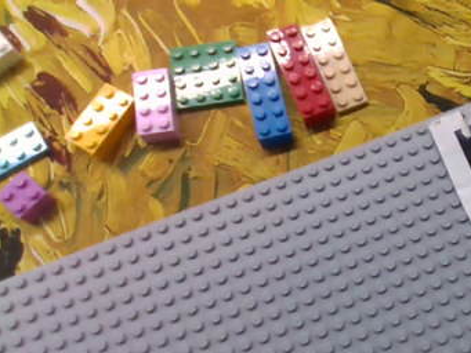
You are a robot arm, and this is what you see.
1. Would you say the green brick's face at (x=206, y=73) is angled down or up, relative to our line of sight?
Up.
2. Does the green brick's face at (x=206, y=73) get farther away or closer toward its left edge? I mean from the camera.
Farther away.
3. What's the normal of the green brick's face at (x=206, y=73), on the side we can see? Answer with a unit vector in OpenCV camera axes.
(-0.25, -0.33, -0.91)
